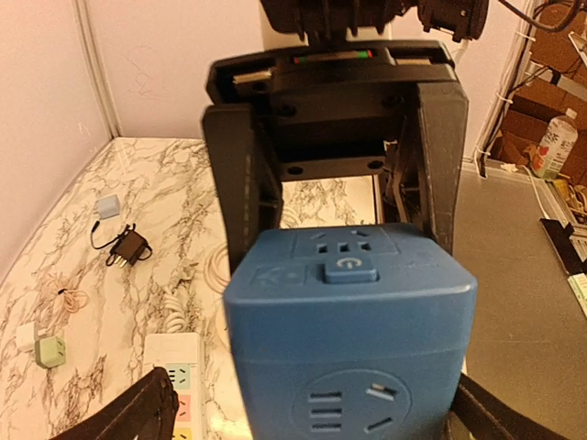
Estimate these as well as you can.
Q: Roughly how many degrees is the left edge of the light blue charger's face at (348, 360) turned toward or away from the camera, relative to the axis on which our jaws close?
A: Away by 3 degrees.
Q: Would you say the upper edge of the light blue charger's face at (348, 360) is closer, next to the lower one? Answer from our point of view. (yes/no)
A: Yes.
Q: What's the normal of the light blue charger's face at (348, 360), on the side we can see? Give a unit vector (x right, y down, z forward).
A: [-0.08, 0.23, -0.97]
